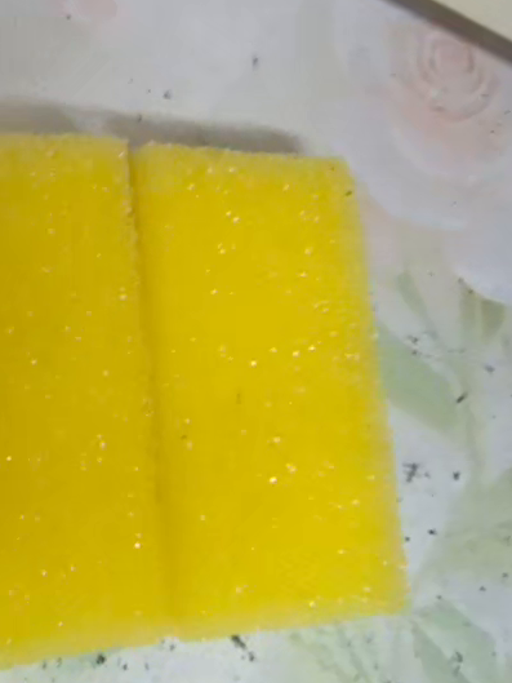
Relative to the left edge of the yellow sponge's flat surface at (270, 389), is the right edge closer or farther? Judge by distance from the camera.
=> Farther
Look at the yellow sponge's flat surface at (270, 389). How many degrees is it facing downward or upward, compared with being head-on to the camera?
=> Up by 6 degrees
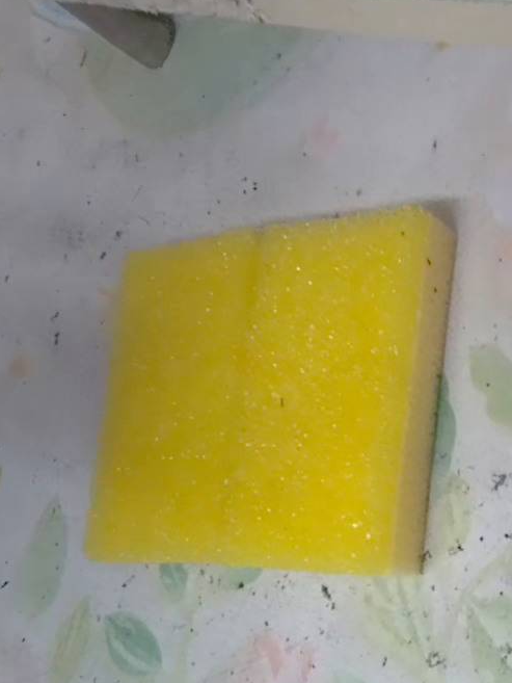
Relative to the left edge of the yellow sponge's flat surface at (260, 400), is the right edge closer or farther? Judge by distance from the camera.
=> Closer
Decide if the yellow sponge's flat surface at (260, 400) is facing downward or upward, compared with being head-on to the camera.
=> Up
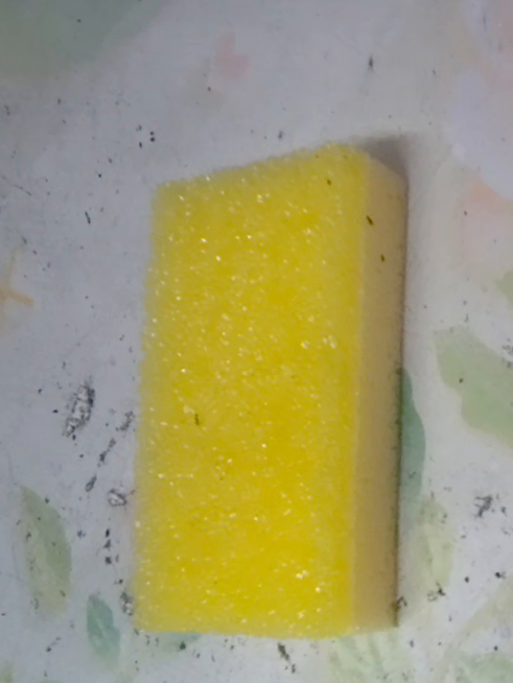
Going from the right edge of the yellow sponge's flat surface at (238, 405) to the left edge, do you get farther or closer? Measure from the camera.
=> Farther
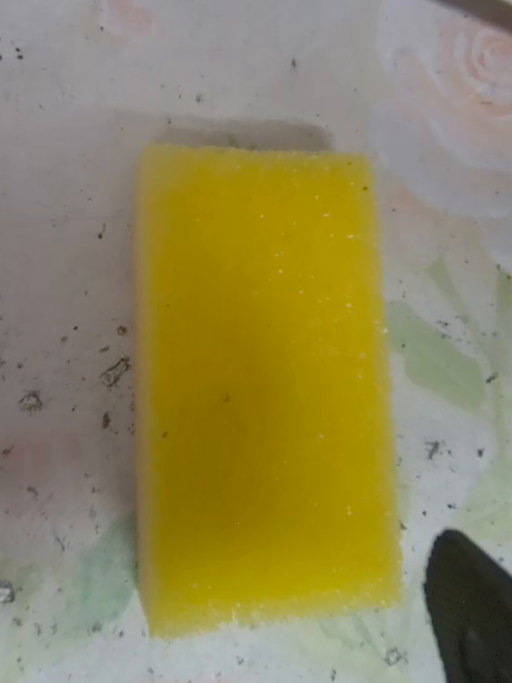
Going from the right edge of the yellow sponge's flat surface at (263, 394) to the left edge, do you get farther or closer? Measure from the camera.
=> Closer
